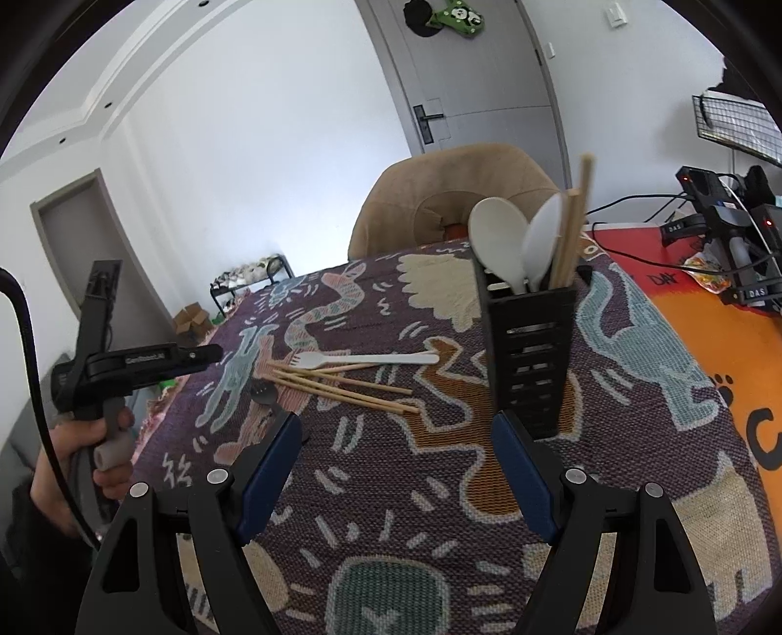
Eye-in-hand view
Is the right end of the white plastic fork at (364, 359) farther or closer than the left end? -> Closer
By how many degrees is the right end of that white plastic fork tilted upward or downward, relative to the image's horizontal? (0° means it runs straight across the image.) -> 1° upward
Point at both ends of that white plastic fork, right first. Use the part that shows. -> (439, 358) and (290, 359)
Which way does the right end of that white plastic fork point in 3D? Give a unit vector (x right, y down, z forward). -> x=0.92, y=-0.07, z=-0.39
